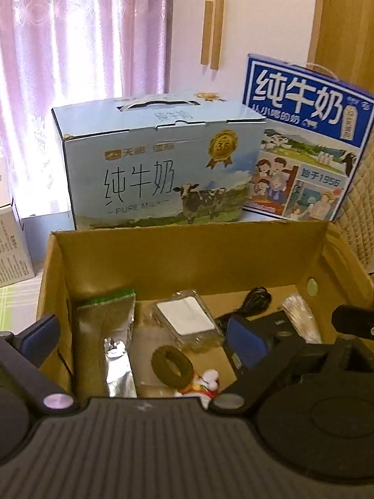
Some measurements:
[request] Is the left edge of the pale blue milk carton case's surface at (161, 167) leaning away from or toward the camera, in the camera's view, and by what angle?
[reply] 28° toward the camera
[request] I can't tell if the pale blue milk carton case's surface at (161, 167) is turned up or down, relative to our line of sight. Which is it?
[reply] down
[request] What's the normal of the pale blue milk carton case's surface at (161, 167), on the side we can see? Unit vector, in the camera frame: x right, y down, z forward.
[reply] x=0.46, y=0.67, z=-0.58
